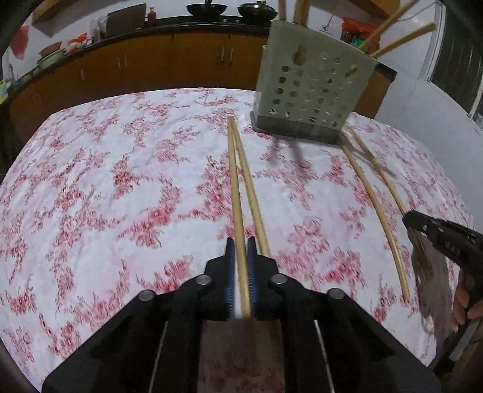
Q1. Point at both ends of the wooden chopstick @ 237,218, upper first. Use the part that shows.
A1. 228,117 and 248,318

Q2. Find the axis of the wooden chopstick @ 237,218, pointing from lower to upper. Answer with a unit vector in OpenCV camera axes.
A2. [-0.09, -0.79, 0.60]

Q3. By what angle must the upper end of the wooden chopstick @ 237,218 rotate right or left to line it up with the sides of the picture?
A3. Turn it right by 6°

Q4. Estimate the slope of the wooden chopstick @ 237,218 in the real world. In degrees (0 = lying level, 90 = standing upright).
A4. 0°

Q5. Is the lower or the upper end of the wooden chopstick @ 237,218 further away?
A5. Upper

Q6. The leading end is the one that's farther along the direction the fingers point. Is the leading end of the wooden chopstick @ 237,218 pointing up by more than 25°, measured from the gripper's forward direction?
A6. Yes

